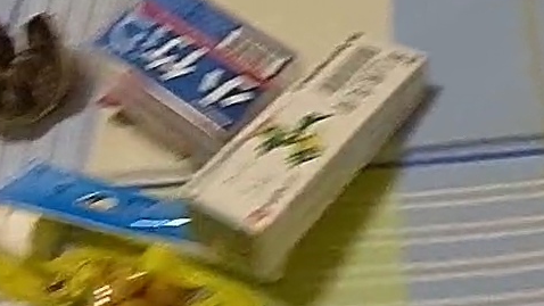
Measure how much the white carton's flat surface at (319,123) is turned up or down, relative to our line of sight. up by 49°
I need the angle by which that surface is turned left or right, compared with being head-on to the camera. 0°
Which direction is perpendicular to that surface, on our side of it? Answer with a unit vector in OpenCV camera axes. x=-0.04, y=-0.73, z=-0.68
